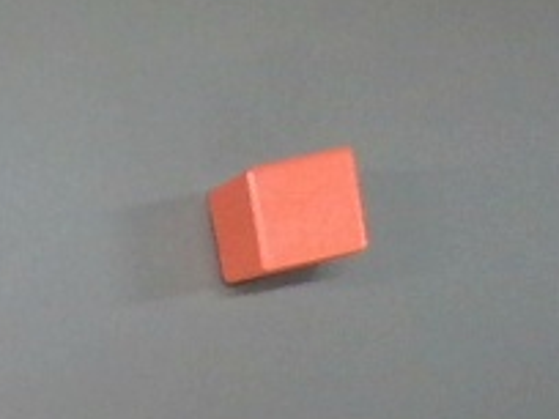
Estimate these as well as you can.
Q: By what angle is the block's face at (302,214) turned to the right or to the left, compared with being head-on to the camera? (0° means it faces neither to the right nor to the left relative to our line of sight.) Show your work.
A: Normal (right, down, forward): [0.35, -0.14, -0.93]
Result: 21° right
